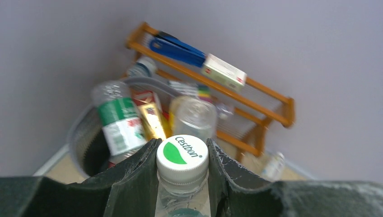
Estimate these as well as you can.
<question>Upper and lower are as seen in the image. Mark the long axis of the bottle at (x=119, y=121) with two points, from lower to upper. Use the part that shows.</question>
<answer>(x=129, y=160) and (x=108, y=81)</answer>
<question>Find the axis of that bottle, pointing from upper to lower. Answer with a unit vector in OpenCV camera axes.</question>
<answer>(0.28, 0.96, -0.07)</answer>
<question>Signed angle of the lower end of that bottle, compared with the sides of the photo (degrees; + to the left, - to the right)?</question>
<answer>-15</answer>
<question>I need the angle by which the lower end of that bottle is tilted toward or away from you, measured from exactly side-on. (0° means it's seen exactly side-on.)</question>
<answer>toward by 6 deg</answer>
